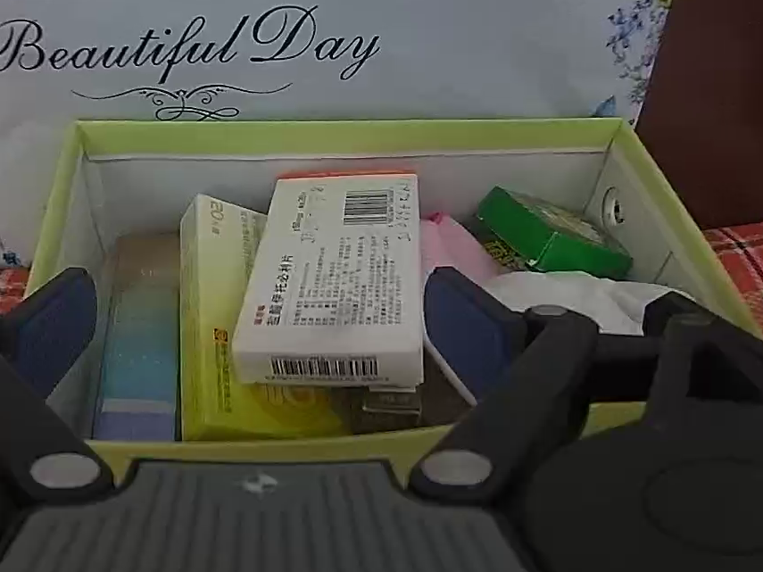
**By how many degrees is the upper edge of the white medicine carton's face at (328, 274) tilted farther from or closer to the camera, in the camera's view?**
47 deg farther

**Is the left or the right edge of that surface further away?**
left

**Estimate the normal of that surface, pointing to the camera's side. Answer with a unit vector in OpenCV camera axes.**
[-0.07, -0.72, -0.69]

